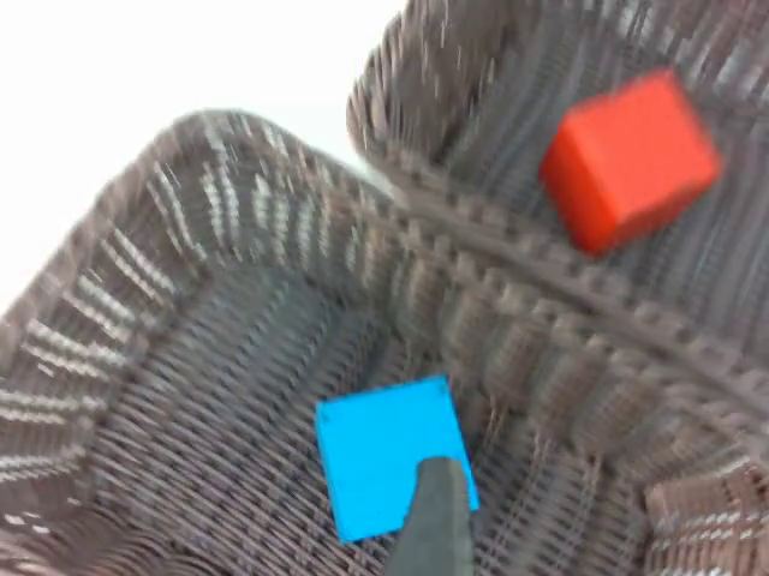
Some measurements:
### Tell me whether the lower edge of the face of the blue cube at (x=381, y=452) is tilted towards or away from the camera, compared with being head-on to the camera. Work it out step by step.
Normal (right, down, forward): [0.12, -0.36, -0.93]
Result: towards the camera

